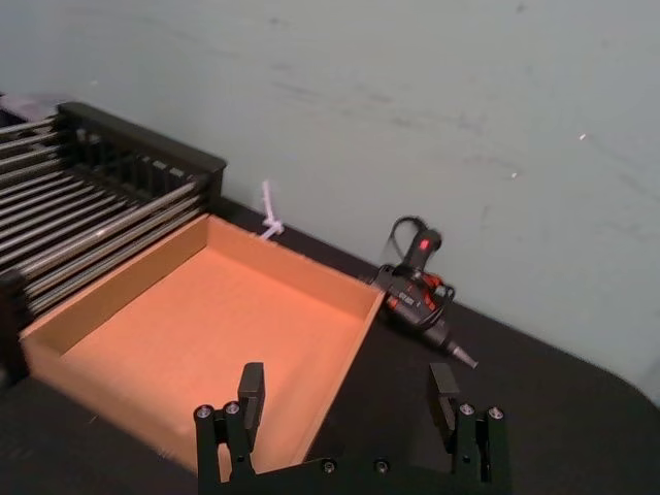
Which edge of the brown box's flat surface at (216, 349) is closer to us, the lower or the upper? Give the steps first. Normal (right, down, forward): x=0.21, y=-0.80, z=-0.56
Result: Lower.
